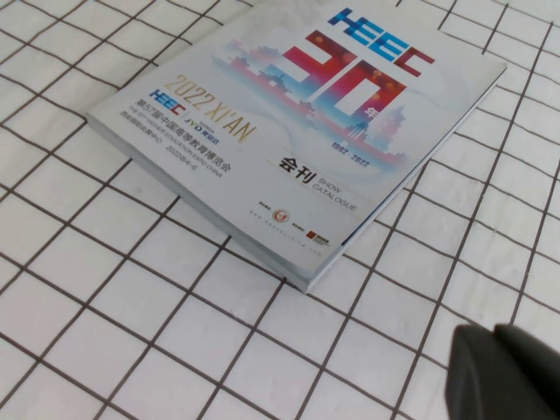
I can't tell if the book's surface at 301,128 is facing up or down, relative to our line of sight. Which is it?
up
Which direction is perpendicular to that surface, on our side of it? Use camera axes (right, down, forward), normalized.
(0.14, -0.56, -0.81)
